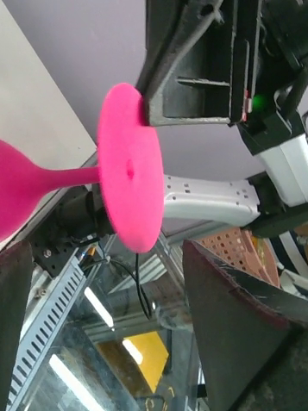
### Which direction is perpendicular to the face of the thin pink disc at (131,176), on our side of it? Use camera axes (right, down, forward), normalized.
x=0.94, y=-0.11, z=-0.32

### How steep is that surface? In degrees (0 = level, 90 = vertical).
16°

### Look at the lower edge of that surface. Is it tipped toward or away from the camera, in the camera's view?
toward

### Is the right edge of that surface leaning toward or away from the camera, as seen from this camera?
away

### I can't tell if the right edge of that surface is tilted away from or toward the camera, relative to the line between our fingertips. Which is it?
away

